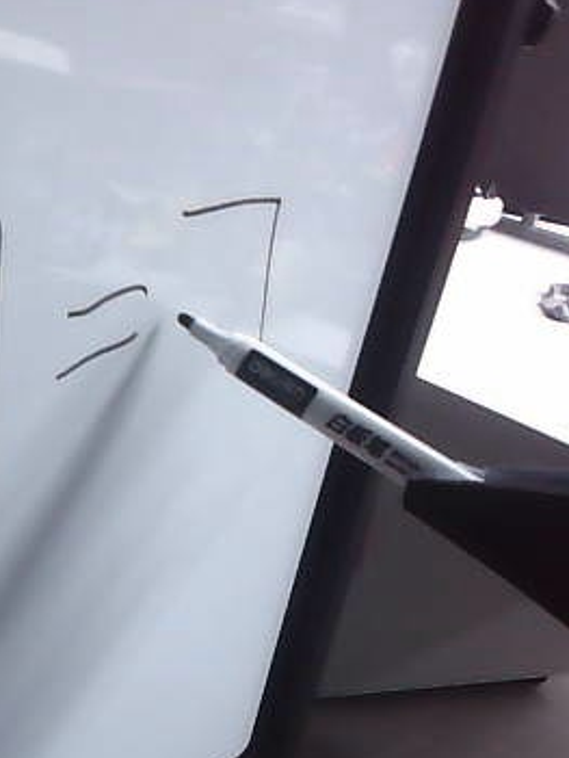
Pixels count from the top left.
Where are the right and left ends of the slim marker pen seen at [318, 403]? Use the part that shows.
[468, 494] and [178, 317]
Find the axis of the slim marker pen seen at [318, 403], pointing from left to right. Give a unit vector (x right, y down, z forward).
(0.82, 0.52, -0.25)
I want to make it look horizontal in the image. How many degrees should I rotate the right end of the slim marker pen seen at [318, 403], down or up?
Turn it up by 31 degrees.
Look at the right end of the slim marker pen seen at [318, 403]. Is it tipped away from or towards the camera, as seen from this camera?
Towards the camera.
